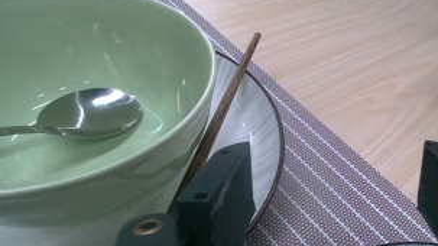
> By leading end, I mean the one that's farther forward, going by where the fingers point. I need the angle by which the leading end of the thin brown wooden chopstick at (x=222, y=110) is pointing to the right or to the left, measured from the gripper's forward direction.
8 degrees right
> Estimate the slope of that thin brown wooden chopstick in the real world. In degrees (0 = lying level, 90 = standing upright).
1 degree
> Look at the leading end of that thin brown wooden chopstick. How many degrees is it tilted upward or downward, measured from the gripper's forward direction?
29 degrees up
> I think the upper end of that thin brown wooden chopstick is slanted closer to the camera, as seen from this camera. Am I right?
no
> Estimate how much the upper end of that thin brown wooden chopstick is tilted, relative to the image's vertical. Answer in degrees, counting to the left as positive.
-26
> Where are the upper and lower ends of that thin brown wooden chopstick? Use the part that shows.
(x=259, y=33) and (x=184, y=188)
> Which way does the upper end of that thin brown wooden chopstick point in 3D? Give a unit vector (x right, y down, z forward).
(0.31, -0.68, 0.67)
